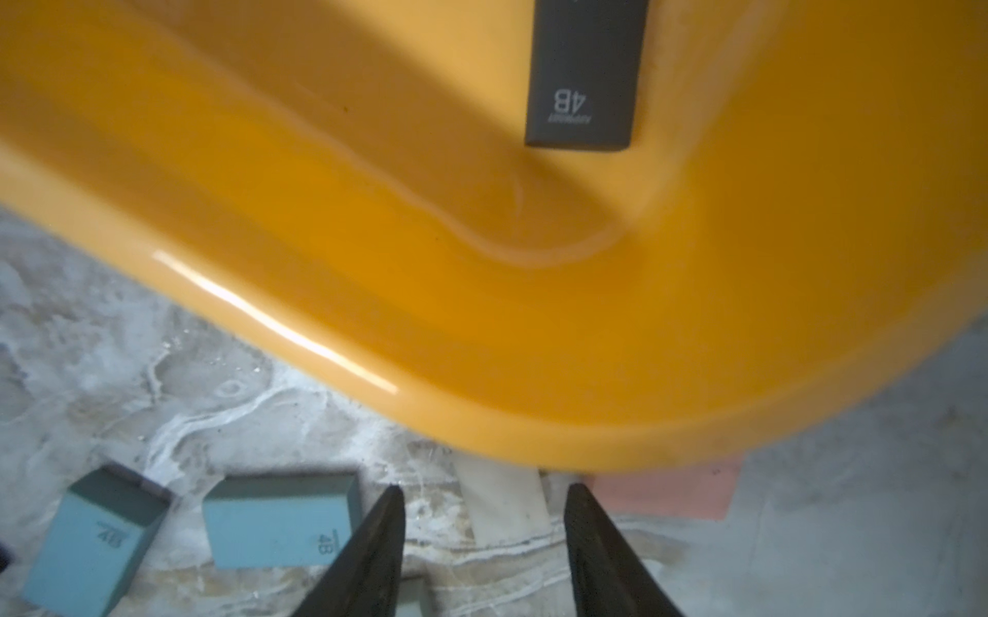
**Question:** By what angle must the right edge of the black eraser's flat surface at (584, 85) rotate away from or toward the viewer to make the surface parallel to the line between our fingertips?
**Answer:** Turn it toward the viewer by 1 degree

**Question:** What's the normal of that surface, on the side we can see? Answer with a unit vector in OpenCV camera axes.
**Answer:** [0.02, 0.24, -0.97]

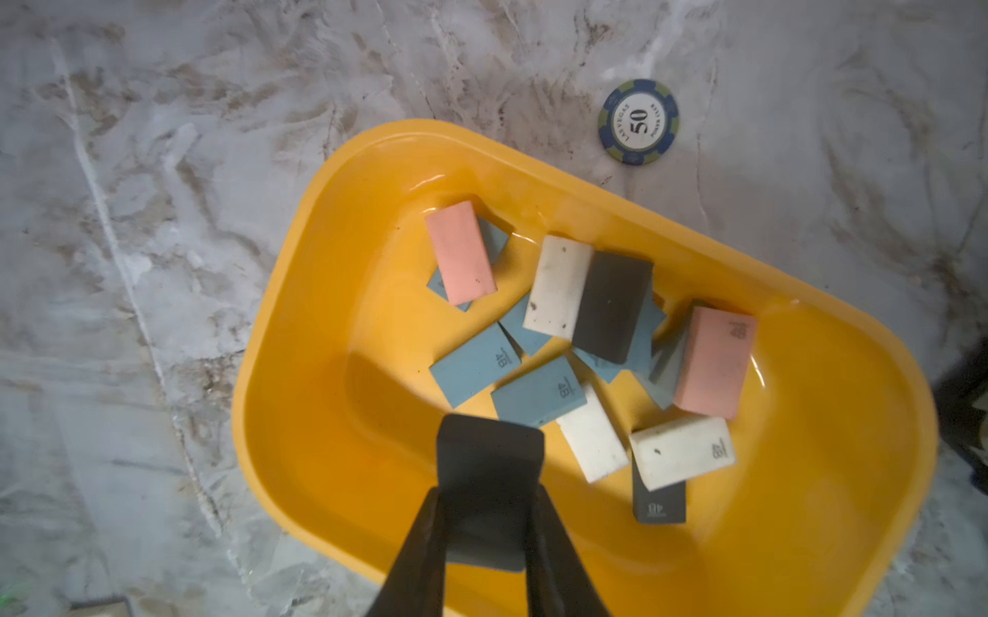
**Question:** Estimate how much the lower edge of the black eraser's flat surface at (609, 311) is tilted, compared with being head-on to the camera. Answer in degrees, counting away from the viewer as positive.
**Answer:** 4

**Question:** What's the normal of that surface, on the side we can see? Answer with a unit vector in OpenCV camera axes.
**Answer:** [-0.25, 0.07, -0.97]

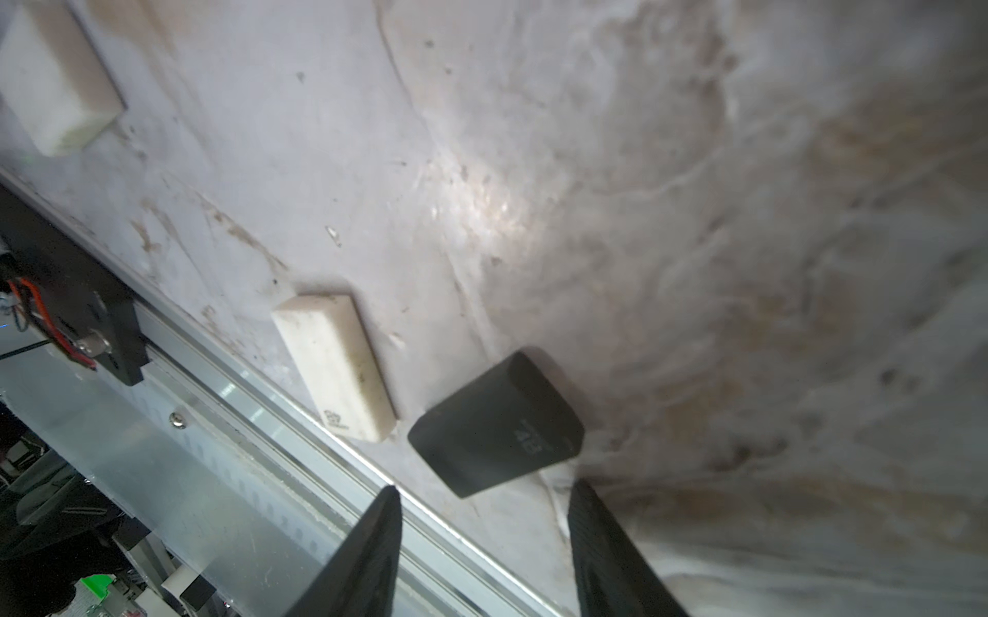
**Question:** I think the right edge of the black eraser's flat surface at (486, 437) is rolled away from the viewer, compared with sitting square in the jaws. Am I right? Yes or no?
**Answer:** No

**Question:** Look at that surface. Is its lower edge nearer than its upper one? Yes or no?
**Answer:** No

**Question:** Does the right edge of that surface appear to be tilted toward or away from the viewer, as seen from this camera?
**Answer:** Toward

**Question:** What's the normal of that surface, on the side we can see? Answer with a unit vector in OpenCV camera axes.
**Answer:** [-0.38, 0.44, -0.82]

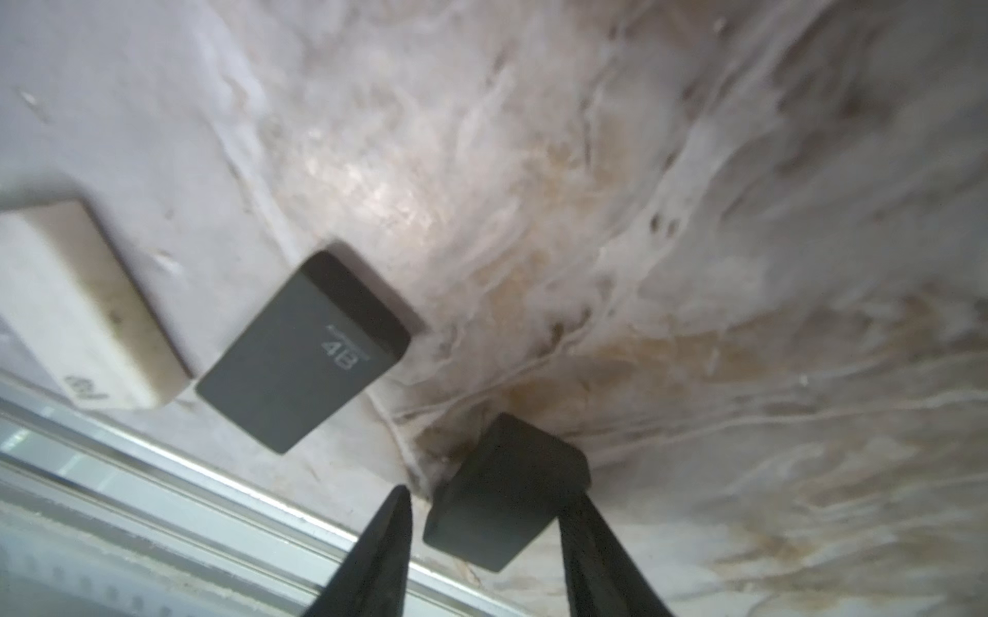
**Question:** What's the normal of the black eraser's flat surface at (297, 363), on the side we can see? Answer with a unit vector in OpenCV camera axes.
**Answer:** [-0.07, 0.46, -0.88]

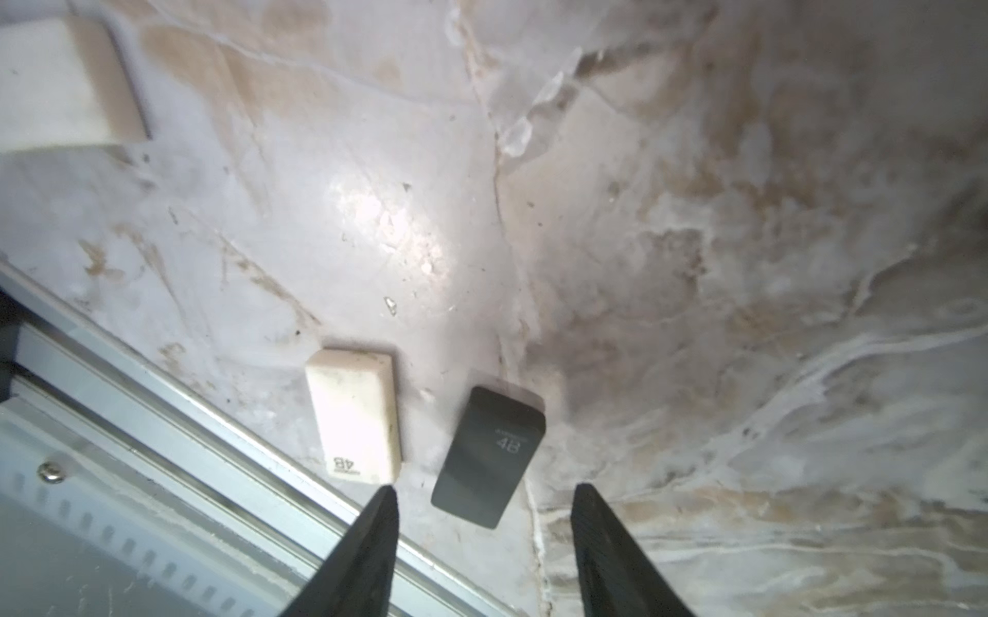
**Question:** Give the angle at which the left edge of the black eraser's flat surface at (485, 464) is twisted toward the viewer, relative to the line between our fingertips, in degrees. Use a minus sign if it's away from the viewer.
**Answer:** -7

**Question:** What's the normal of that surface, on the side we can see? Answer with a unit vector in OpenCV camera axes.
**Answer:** [-0.11, 0.37, -0.92]

